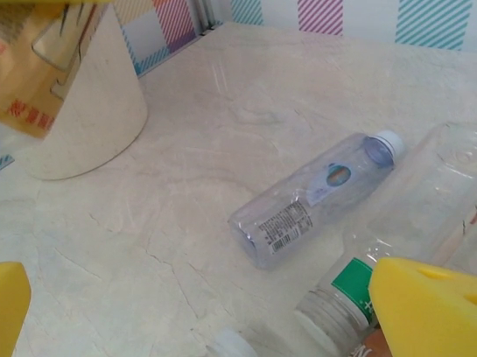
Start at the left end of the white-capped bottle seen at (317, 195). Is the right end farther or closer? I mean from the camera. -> Farther.
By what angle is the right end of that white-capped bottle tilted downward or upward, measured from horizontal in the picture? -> 37 degrees up.
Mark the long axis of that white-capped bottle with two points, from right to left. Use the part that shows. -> (397, 135) and (244, 250)
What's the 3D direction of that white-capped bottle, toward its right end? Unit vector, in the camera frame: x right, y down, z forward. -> [0.77, -0.50, 0.39]
